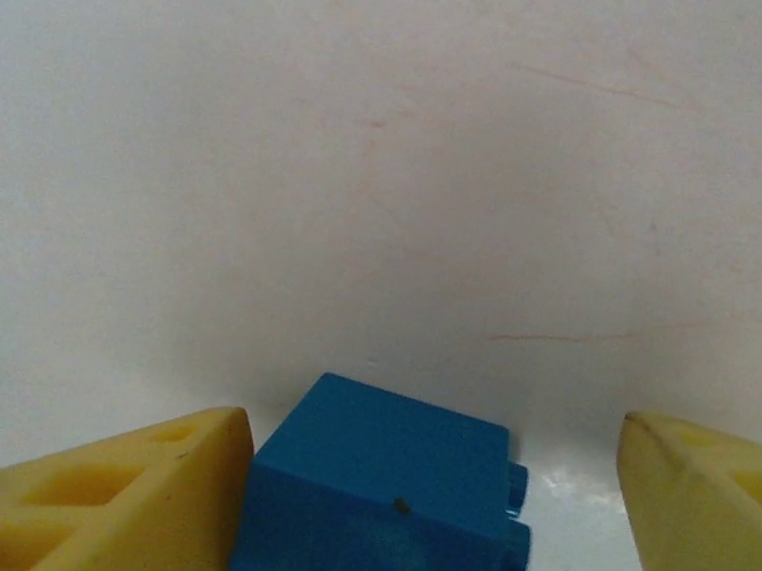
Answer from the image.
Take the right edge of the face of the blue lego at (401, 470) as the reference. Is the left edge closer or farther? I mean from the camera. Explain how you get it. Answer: Normal (right, down, forward): x=0.20, y=-0.92, z=-0.34
Result: closer
